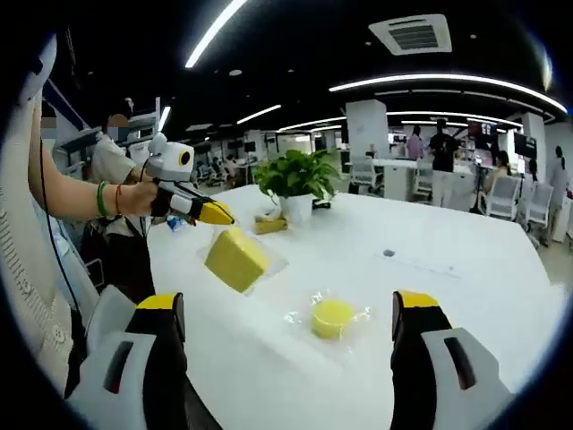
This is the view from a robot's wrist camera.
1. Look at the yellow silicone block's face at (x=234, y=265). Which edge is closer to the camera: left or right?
Right.
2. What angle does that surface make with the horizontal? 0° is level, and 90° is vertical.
71°.
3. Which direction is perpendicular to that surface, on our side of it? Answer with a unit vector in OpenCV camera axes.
x=-0.16, y=0.02, z=-0.99
